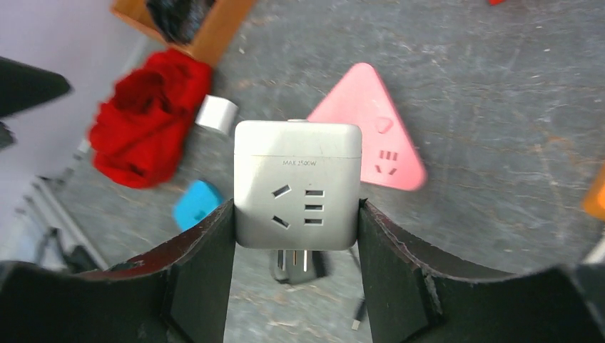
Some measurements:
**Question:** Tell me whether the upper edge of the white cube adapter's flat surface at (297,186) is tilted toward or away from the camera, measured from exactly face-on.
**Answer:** Toward.

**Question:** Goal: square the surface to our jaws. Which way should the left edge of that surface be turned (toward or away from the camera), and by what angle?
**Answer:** Turn it 1° away from the camera.

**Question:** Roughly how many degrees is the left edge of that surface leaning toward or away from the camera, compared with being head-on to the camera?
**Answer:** 0°.

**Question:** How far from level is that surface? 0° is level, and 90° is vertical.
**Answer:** 32°.

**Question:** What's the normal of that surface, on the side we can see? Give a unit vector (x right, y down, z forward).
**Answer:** [0.02, 0.10, -0.99]

